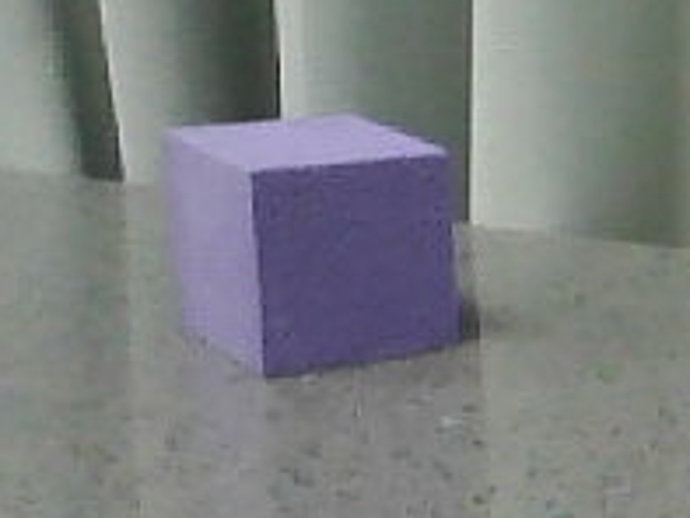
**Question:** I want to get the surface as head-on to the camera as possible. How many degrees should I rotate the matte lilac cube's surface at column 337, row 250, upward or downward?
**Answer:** turn it upward by 13°

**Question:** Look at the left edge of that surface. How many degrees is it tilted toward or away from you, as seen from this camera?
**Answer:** toward me by 27°

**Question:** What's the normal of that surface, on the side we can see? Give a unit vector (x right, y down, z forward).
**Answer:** (0.45, 0.20, -0.87)

